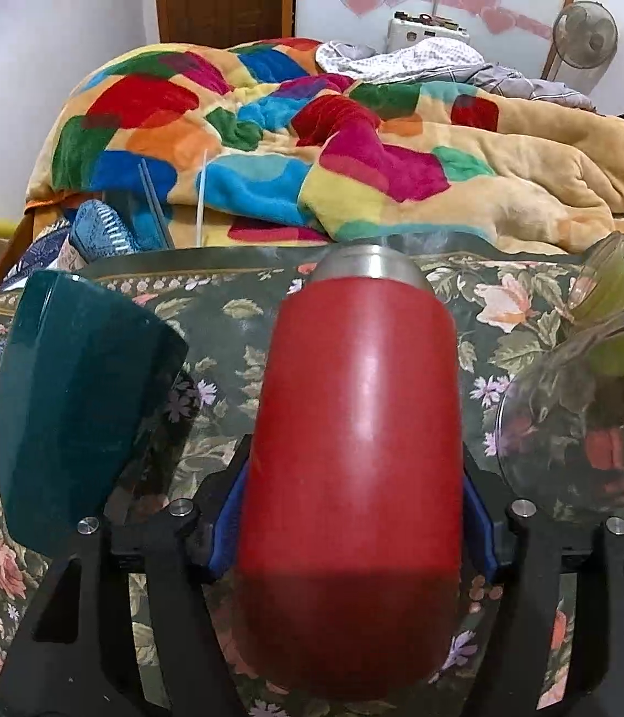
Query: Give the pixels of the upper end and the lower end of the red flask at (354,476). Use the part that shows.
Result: (374,246) and (331,698)
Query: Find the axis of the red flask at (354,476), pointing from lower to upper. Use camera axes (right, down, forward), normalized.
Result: x=0.15, y=-0.87, z=0.47
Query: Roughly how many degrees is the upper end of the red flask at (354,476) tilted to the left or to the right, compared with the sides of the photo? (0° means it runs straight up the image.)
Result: Right by 5 degrees
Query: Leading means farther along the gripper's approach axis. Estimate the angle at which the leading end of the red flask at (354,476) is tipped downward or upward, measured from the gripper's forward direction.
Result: Up by 45 degrees
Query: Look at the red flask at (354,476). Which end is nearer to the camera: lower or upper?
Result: Lower
